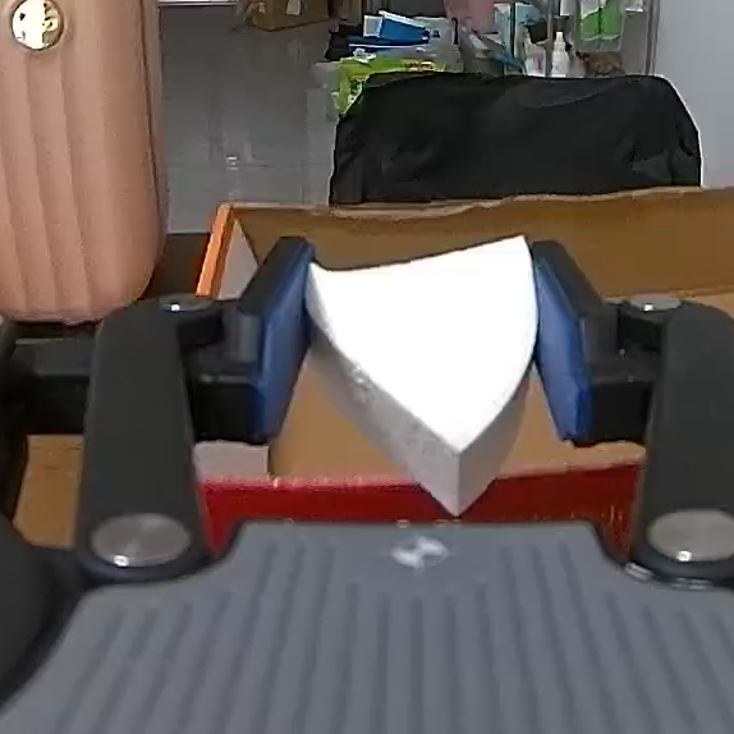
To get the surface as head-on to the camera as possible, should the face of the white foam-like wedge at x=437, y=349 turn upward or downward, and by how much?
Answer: turn it downward by 32 degrees
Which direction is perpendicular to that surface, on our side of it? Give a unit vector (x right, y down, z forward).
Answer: x=-0.04, y=-0.51, z=-0.86
